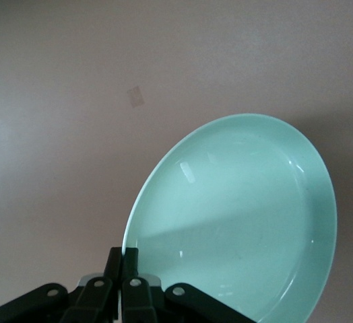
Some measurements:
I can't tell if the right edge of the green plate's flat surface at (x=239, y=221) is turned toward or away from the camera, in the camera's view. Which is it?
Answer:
away
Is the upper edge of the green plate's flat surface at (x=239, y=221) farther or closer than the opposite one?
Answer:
closer
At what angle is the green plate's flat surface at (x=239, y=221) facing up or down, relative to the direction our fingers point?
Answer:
down by 4°
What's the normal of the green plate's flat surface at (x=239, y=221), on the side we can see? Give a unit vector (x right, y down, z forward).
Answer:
(0.37, 0.14, -0.92)
